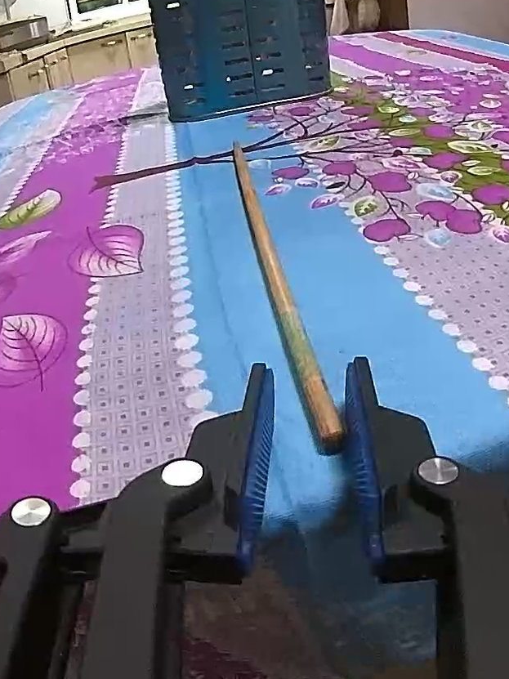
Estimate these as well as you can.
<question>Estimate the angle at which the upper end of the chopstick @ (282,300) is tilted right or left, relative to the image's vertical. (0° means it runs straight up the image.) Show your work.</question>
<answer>Ends: upper (233,145); lower (333,453)
Result: left by 18°</answer>
